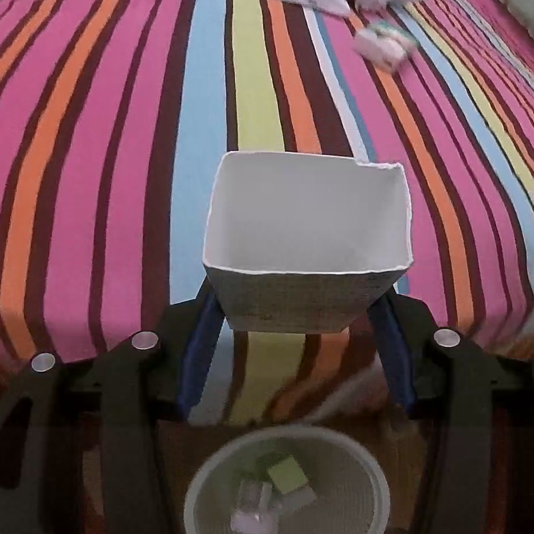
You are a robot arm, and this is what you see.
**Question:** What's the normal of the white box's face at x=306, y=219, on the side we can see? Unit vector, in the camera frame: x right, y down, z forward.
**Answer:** [-0.10, -0.13, -0.99]

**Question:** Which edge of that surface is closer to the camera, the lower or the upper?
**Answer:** lower

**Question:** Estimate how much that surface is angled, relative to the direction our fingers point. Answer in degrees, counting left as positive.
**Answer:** 3

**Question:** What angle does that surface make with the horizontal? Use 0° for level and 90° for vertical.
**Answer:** 24 degrees

